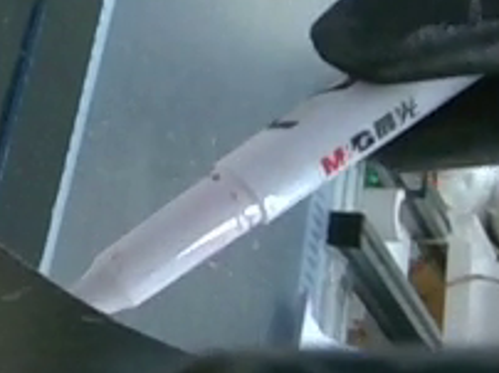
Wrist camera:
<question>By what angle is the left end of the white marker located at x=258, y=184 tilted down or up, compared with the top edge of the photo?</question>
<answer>Down by 33°</answer>
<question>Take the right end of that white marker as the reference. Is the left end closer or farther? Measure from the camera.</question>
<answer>Closer</answer>
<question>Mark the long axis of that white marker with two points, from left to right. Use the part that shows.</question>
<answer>x=79, y=301 and x=454, y=55</answer>
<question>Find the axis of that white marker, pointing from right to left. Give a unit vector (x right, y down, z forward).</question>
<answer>x=-0.79, y=0.57, z=-0.22</answer>
